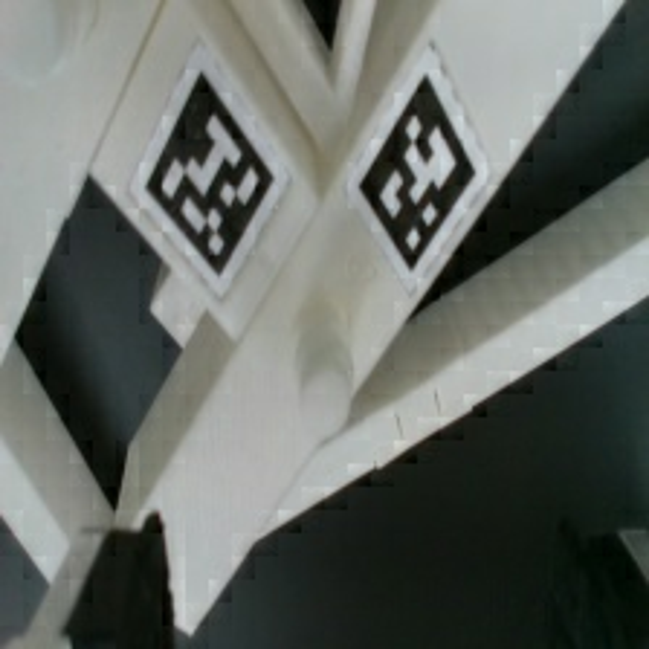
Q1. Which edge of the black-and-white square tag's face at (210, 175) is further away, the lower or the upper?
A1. lower

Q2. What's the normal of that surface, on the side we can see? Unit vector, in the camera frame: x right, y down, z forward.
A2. (0.11, 0.57, -0.81)

